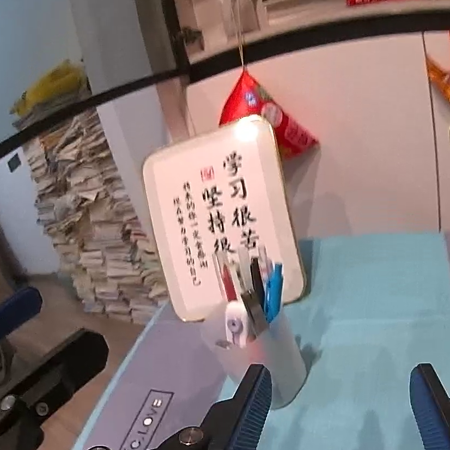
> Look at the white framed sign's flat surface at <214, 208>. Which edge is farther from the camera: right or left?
the left edge
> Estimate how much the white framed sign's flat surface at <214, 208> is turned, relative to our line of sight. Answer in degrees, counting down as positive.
0
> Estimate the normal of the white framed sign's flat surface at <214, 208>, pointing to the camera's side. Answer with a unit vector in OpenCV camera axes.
x=-0.32, y=0.04, z=-0.95
